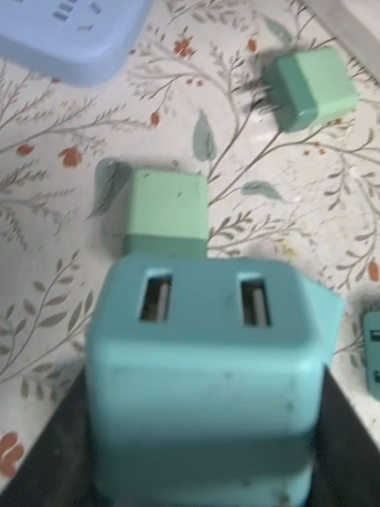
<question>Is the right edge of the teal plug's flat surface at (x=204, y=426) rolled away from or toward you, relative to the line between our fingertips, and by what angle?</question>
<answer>2 deg toward me.</answer>
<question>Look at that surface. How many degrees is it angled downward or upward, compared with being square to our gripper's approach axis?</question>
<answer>14 deg upward.</answer>
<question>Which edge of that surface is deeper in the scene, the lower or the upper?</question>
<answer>The lower edge.</answer>
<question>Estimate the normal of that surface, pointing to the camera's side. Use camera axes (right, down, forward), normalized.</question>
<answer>(-0.05, 0.46, -0.89)</answer>
